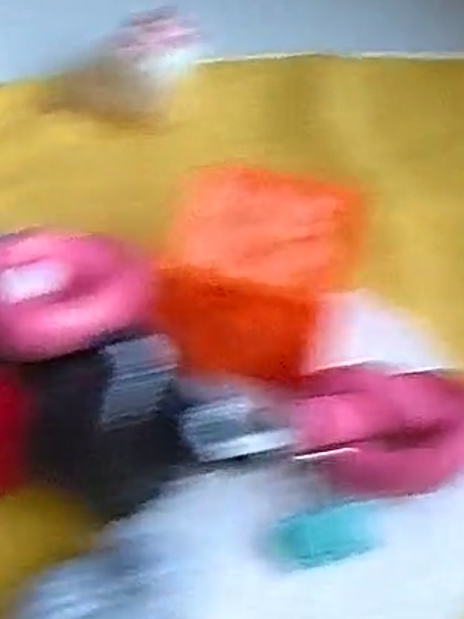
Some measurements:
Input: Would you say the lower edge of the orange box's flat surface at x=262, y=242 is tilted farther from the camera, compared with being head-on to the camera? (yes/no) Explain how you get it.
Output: Normal (right, down, forward): x=0.04, y=-0.60, z=-0.80
Result: No
